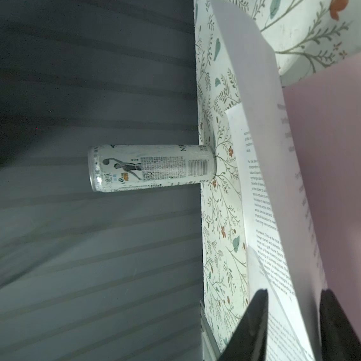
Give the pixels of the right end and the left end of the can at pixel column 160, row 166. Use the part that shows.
column 215, row 164 and column 88, row 169
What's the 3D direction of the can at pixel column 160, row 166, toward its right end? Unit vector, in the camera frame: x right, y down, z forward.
x=0.98, y=-0.08, z=0.17
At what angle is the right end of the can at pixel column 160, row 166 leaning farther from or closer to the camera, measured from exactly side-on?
6 deg farther
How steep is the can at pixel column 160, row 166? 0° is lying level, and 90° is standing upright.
89 deg
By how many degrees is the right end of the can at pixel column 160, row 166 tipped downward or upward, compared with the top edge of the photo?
2 deg up
